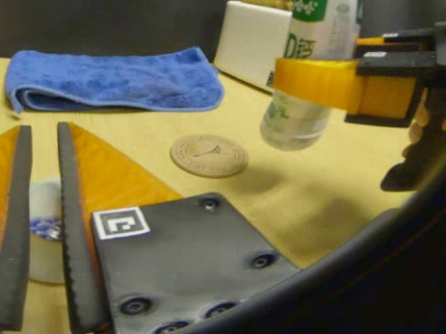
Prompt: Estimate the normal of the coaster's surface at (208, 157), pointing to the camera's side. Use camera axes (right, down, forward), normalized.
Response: (0.30, -0.77, -0.57)

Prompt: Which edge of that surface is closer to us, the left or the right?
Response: Left.

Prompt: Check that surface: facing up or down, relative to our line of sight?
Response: Up.

